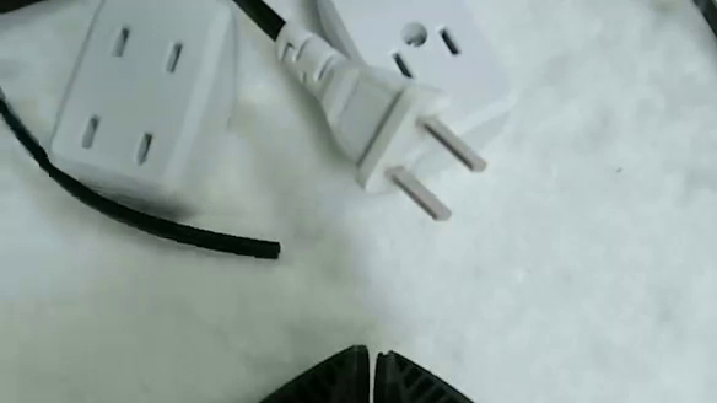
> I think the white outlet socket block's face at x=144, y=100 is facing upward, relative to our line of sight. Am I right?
Yes.
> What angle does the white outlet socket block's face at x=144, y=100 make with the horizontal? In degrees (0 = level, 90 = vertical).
2°.
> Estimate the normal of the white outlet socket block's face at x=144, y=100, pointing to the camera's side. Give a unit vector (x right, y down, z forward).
(-0.02, -0.26, -0.97)
